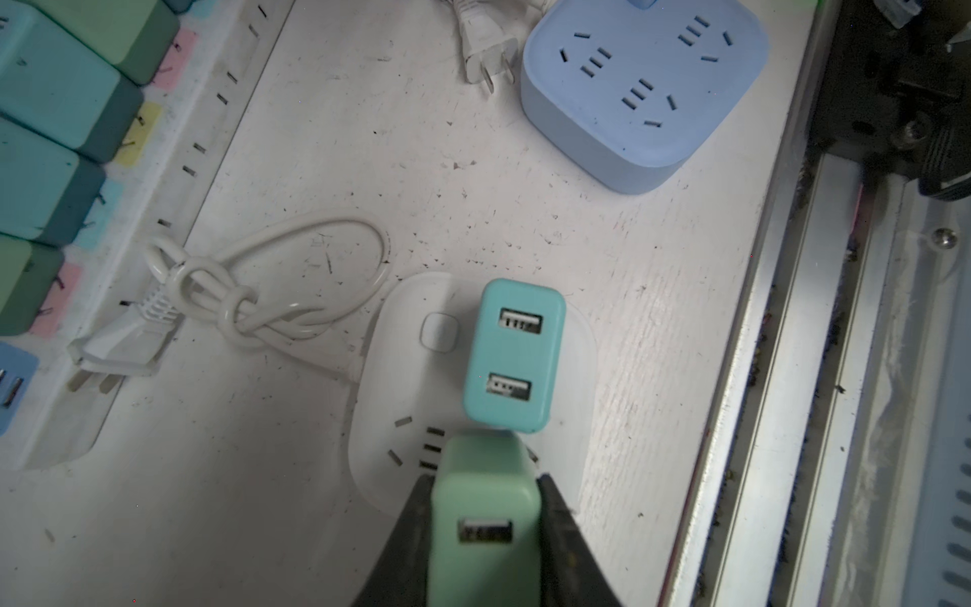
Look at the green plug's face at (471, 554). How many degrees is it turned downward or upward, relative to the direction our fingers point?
Up by 31 deg
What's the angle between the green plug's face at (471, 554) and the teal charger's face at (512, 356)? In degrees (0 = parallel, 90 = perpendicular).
6 deg
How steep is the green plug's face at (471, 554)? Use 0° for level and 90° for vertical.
7 deg
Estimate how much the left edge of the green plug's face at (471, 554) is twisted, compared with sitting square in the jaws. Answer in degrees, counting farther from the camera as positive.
0
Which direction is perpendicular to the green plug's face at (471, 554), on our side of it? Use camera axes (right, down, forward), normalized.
(0.02, -0.06, -1.00)
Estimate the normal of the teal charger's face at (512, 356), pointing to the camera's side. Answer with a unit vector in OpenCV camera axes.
(-0.05, -0.12, -0.99)
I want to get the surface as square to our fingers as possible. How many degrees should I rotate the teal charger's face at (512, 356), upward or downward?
Turn it down by 35 deg
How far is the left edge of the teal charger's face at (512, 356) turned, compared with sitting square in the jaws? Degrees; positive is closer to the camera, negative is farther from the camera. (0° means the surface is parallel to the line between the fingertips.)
-4
